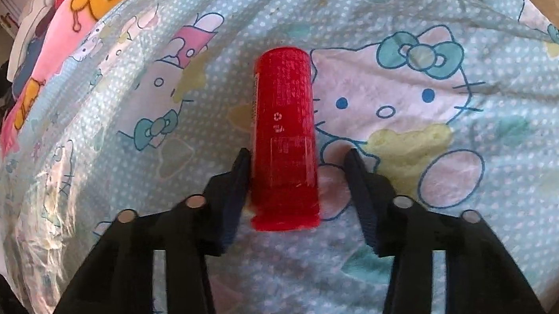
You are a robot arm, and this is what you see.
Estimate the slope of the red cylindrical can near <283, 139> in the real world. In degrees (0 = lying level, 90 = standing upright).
4°
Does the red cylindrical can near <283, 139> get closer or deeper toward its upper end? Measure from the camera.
Deeper
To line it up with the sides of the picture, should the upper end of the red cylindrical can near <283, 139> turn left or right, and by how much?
Turn it 1° left
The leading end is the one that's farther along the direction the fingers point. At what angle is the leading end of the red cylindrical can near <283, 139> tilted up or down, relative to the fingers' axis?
48° up
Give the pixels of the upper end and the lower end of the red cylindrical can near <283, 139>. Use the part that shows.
<285, 46> and <283, 231>
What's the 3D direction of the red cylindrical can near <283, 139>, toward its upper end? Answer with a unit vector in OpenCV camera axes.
[0.02, -0.98, 0.22]
